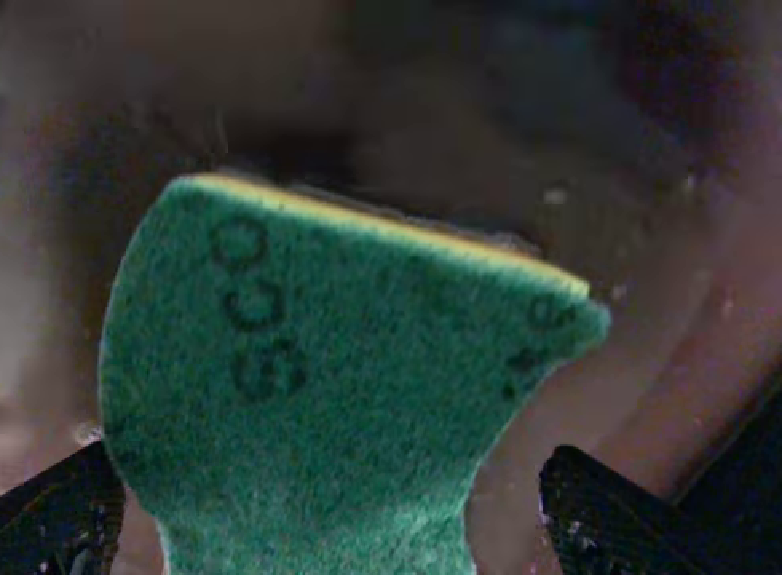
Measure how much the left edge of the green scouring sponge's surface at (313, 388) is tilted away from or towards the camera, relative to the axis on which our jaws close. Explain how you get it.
Normal (right, down, forward): (0.07, 0.36, -0.93)
Line between the fingertips: (0.99, 0.01, 0.11)
Result: 2° away from the camera
